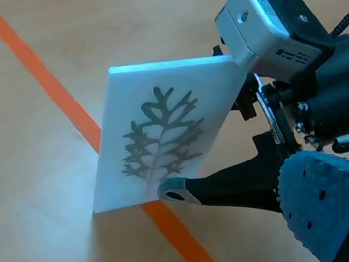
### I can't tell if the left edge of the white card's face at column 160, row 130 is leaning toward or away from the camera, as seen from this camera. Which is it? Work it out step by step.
Normal (right, down, forward): x=0.33, y=0.76, z=-0.56
Result: toward

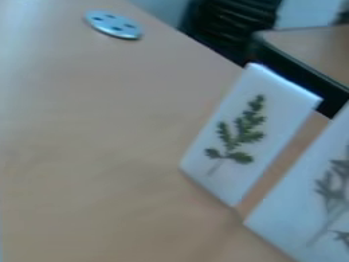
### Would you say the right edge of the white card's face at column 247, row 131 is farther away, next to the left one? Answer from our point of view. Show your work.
Normal (right, down, forward): x=-0.46, y=0.11, z=-0.88
Result: no

